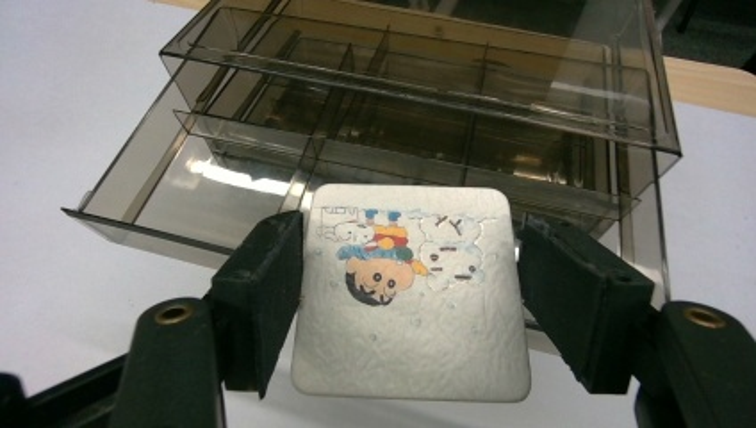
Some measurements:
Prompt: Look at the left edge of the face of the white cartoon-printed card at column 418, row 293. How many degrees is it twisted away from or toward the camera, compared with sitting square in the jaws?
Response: 3 degrees away from the camera.

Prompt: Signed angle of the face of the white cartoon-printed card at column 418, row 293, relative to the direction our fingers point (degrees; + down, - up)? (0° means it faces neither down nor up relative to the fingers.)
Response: -40

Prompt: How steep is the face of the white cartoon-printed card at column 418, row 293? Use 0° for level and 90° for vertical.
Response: 11 degrees.

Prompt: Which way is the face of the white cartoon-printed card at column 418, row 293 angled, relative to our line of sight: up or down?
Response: Up.

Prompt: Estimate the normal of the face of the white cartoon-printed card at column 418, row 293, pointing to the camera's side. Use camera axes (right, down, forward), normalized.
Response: x=-0.04, y=-0.38, z=-0.93

